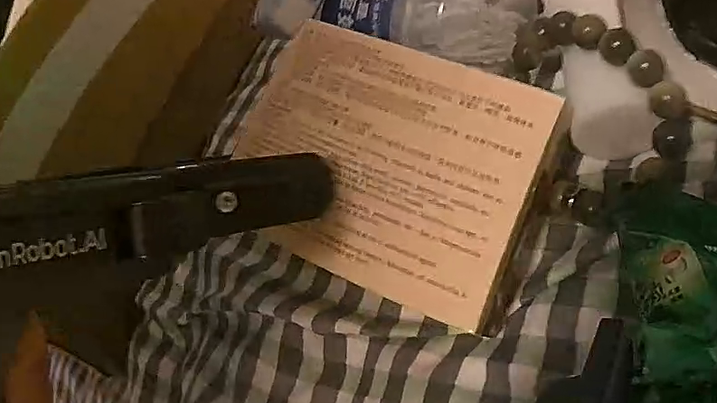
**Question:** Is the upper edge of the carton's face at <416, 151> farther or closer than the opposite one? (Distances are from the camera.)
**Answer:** farther

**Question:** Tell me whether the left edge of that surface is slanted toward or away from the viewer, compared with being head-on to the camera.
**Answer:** away

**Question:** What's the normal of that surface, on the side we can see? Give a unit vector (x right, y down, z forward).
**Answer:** (-0.42, -0.23, -0.88)

